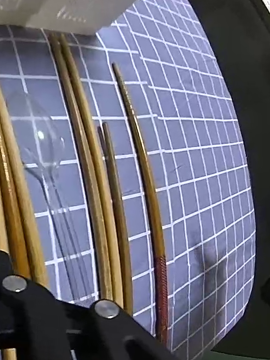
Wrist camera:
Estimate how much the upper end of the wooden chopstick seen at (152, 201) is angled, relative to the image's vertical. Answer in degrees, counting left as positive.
10
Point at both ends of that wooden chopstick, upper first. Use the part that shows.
(113, 62) and (161, 344)
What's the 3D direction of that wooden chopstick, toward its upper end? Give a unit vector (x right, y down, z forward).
[-0.23, -0.97, 0.00]
